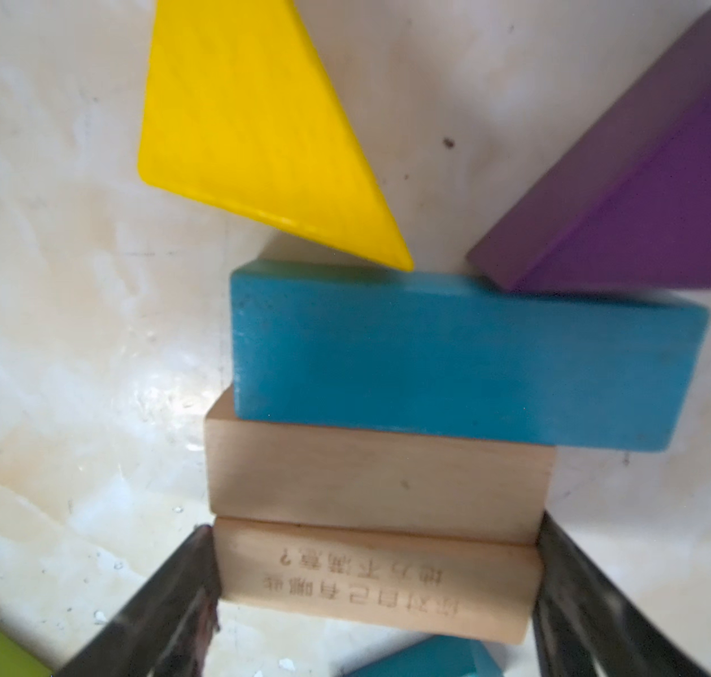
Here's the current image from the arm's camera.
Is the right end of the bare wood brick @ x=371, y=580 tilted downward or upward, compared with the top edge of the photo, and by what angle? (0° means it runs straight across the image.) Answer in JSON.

{"direction": "down", "degrees": 8}

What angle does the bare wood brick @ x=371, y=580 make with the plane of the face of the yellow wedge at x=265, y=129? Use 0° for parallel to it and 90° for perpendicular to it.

0°

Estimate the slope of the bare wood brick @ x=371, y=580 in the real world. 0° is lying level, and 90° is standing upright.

1°

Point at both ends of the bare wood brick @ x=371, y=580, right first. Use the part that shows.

x=546, y=605 and x=206, y=555

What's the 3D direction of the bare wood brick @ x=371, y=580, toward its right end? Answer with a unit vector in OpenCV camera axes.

[0.99, 0.12, -0.07]

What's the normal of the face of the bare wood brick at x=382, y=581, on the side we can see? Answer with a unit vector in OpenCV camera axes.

[-0.10, 0.29, -0.95]

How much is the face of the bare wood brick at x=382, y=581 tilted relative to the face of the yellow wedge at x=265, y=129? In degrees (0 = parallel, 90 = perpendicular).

3°

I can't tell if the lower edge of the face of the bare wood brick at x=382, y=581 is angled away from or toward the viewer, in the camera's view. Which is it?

away

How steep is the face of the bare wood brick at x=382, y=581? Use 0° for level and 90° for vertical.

2°

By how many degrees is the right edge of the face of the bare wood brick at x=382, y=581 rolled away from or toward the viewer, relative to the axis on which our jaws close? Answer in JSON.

{"direction": "toward", "degrees": 3}

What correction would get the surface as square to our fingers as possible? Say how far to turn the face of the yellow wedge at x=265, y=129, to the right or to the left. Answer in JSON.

{"turn": "right", "degrees": 4}

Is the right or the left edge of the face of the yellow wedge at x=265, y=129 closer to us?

right

